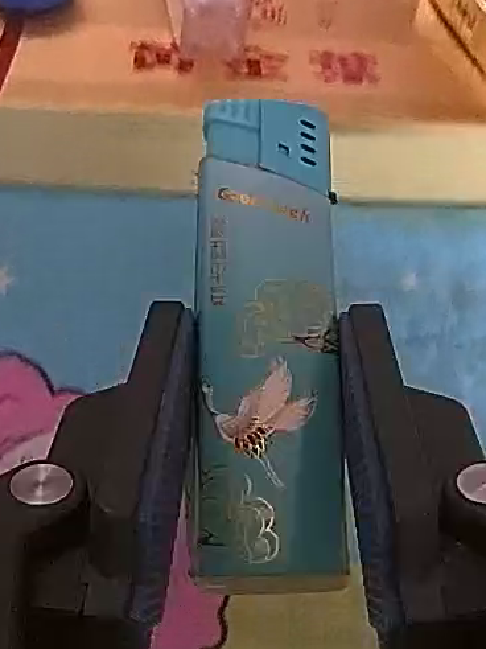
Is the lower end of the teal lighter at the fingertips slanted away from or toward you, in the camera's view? Toward me.
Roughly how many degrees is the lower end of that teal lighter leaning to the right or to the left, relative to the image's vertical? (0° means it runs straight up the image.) 0°.
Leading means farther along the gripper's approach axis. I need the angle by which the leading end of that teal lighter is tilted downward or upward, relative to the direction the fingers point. 41° upward.
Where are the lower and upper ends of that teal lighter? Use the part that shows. column 264, row 591 and column 268, row 99
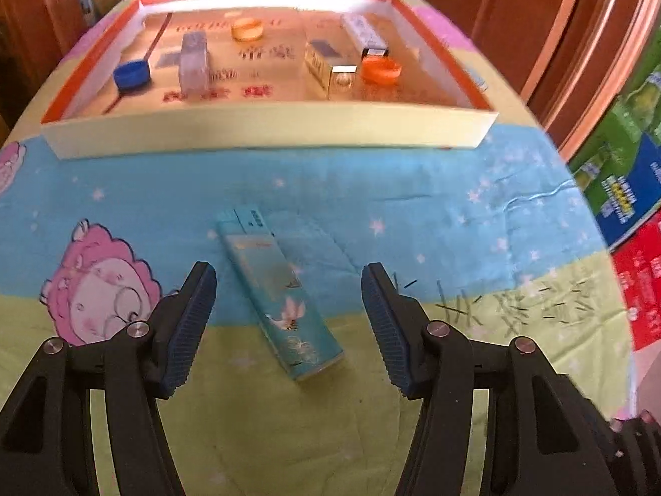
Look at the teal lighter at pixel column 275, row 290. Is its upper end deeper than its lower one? Yes.
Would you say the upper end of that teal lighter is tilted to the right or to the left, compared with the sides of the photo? To the left.
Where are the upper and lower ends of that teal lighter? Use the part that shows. column 232, row 208 and column 321, row 370
